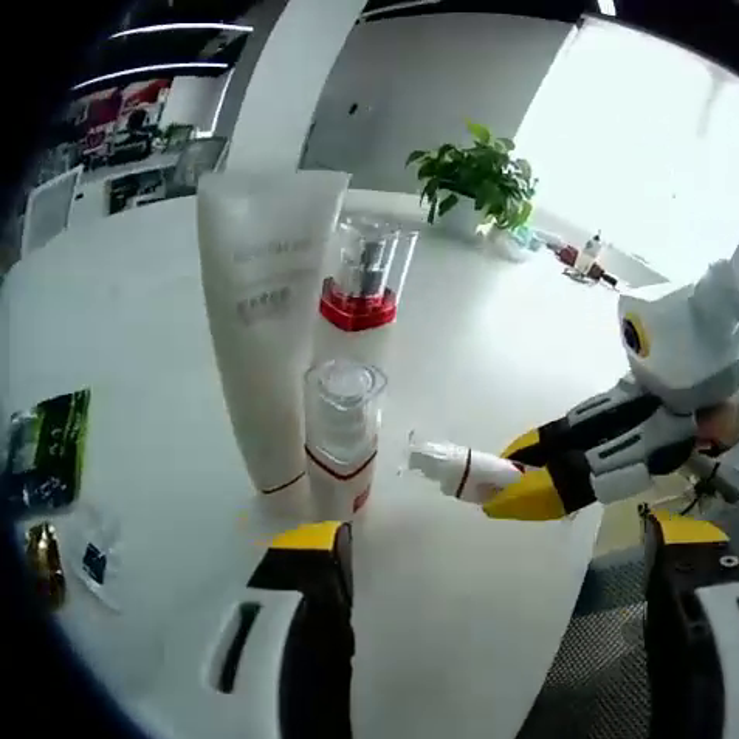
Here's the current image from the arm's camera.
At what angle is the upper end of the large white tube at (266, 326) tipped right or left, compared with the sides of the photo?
4° right

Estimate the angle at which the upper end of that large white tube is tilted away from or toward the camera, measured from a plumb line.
6° away

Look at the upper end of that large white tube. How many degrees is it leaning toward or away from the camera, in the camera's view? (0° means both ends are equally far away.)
33° toward

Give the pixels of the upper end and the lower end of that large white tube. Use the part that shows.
(299, 164) and (273, 491)

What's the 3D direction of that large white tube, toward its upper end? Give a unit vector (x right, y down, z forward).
(0.19, -0.84, -0.51)

